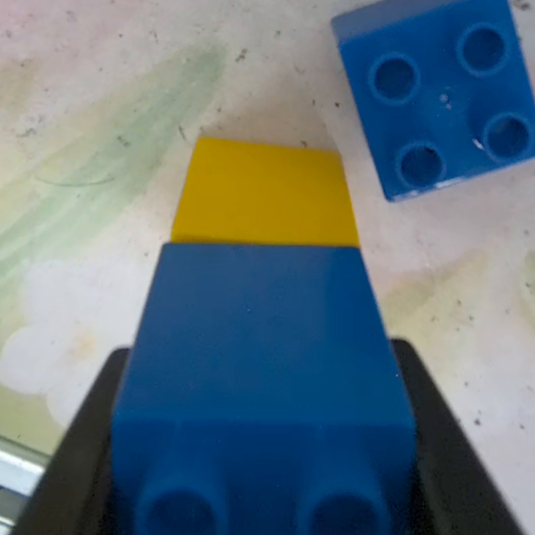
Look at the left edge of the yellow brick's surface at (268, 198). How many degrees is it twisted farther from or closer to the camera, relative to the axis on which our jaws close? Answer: 3 degrees closer to the camera
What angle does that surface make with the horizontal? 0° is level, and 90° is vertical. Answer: 88 degrees
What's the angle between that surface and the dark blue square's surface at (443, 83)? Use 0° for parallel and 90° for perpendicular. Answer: 89 degrees
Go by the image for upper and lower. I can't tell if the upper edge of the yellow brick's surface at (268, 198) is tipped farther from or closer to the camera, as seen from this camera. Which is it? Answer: farther from the camera
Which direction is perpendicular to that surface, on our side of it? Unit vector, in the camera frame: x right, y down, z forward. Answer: (0.07, -0.87, -0.48)
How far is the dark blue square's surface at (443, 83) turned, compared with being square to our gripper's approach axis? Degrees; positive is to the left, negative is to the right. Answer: 1
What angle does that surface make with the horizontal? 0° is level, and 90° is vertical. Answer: 3 degrees
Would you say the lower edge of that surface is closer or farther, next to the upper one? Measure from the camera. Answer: farther
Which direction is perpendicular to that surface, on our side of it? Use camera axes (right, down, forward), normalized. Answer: (0.00, 0.48, -0.88)
